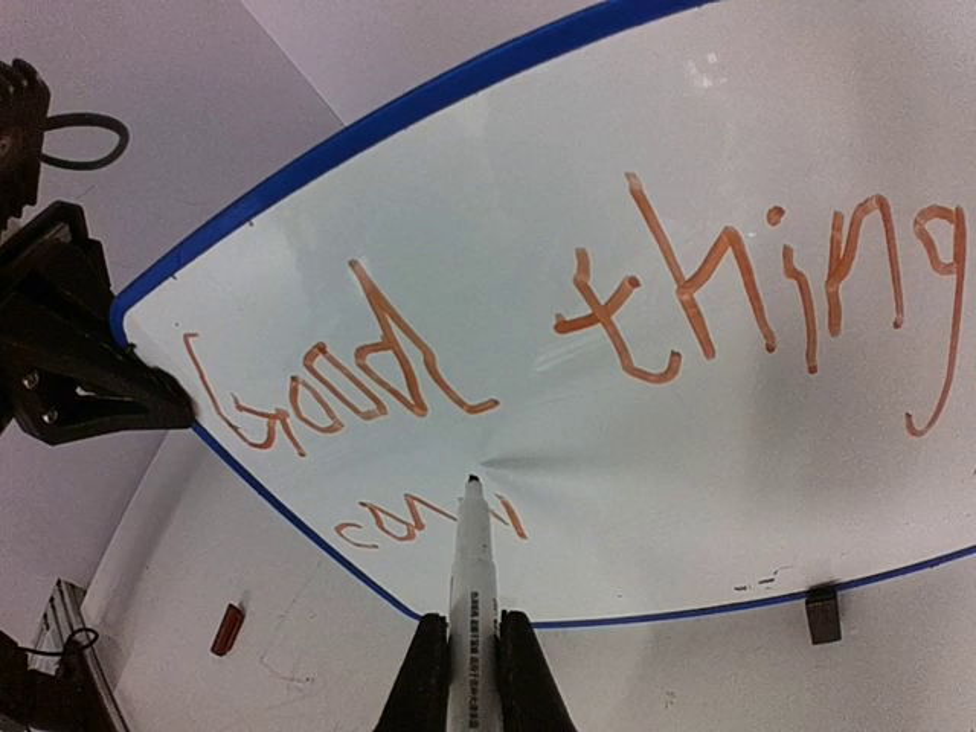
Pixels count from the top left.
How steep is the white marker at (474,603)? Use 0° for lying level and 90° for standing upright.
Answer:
30 deg.
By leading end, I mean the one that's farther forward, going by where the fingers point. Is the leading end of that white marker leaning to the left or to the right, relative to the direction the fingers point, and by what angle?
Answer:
Right by 1 deg.
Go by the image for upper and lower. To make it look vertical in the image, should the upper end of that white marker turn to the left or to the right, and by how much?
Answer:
Turn it left by 1 deg.
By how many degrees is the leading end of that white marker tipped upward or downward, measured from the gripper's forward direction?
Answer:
Down by 9 deg.
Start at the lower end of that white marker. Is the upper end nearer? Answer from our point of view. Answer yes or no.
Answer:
No.
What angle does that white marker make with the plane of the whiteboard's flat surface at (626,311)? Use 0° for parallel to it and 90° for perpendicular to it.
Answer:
64 deg.
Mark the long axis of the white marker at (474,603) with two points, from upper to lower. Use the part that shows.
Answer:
(476,476) and (472,731)
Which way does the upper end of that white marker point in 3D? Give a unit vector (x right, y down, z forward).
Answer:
[-0.01, -0.30, 0.95]
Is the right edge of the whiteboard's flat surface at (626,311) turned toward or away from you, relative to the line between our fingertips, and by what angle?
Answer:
Toward by 11 deg.
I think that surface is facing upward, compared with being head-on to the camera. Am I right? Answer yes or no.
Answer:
No.
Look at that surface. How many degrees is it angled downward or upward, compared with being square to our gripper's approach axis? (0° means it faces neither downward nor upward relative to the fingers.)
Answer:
Down by 15 deg.
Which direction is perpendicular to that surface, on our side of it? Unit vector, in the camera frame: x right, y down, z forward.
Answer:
[-0.17, 0.65, -0.74]
